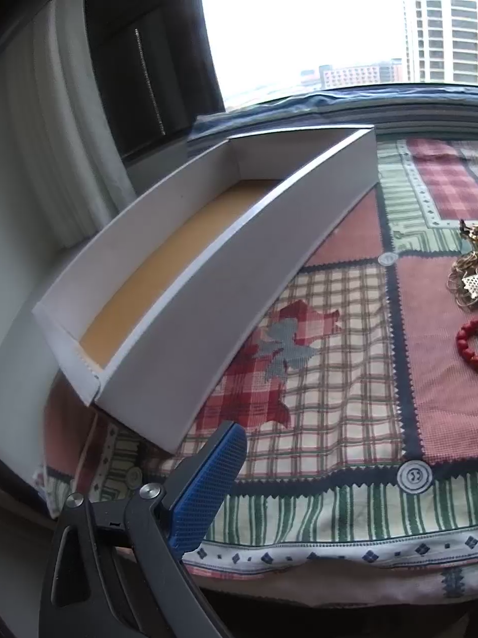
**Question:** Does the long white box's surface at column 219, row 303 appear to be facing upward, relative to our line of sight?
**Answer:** No

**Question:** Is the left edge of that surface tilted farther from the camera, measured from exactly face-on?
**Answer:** No

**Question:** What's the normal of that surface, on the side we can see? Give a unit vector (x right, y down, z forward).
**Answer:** (0.72, 0.24, -0.65)

